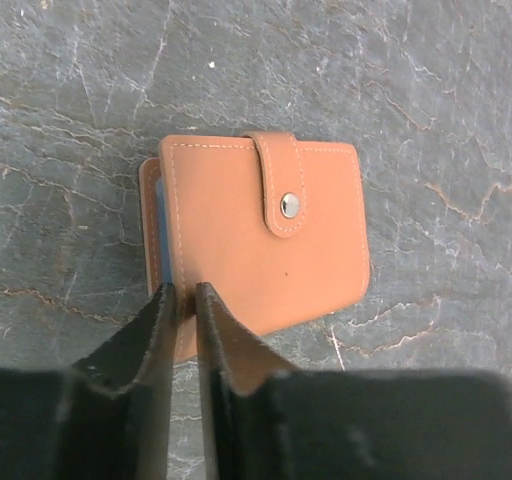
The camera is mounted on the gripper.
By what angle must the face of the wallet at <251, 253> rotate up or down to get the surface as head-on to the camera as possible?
0 degrees
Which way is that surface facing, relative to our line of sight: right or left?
right
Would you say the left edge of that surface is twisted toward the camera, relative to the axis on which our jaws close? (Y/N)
Y
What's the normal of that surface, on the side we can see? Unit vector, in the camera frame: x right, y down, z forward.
[0.65, -0.02, -0.76]
